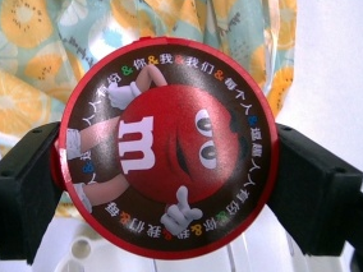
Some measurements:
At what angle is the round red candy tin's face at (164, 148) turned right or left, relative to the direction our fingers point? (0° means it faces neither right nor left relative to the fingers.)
0 degrees.

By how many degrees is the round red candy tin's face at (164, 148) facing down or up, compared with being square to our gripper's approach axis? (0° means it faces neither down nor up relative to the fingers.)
Up by 19 degrees.

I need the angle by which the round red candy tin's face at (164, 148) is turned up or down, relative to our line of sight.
Down by 5 degrees.

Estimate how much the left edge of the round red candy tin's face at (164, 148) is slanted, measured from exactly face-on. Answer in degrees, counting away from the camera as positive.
-6

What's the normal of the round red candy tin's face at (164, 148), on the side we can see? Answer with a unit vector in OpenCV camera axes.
[0.16, 0.04, -0.99]

